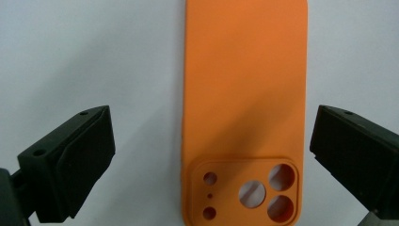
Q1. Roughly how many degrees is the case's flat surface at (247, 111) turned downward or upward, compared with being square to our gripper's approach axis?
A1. upward by 17°

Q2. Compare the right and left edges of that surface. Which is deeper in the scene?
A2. the right edge

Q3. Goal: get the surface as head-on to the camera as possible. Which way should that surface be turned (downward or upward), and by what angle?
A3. 0°

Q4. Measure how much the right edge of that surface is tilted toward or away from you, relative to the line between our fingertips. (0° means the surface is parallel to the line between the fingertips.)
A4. away from me by 8°

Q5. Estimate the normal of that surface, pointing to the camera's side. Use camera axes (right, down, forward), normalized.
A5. (0.13, 0.01, -0.99)

